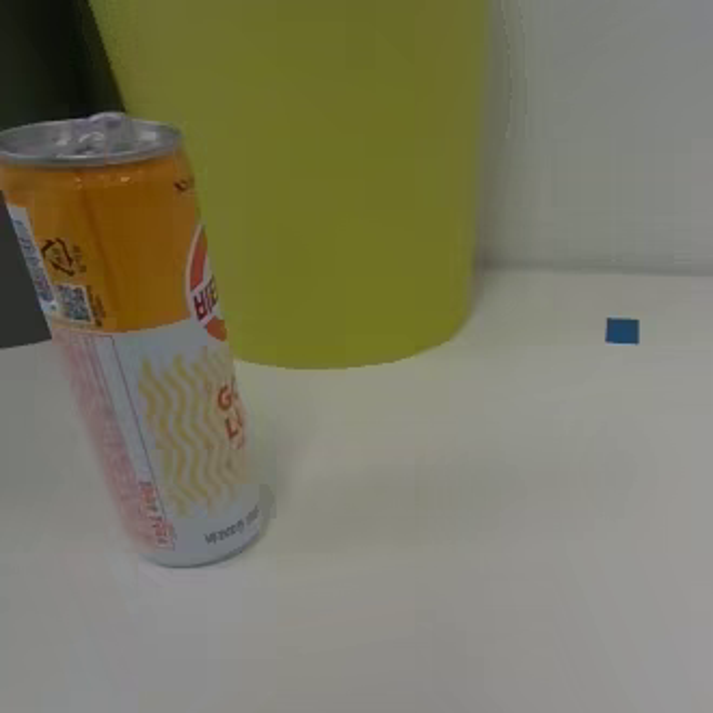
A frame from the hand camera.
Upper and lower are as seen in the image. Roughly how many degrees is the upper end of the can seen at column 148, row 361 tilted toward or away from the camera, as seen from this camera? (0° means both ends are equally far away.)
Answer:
22 degrees toward.
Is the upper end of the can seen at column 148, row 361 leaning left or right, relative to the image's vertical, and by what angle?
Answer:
16 degrees left.
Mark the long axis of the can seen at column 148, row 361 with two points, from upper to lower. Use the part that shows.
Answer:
column 79, row 114 and column 204, row 563
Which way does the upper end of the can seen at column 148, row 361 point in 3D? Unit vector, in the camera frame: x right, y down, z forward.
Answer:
x=-0.08, y=-0.92, z=-0.37
